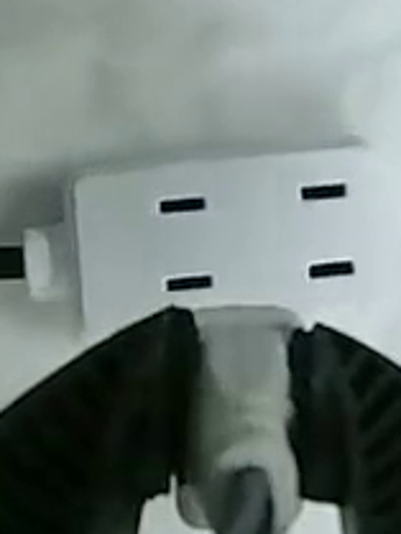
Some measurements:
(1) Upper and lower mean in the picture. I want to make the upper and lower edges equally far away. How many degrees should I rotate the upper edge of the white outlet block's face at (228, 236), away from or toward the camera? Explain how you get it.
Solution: Normal (right, down, forward): (0.01, -0.06, -1.00)
Result: Turn it toward the camera by 5°.
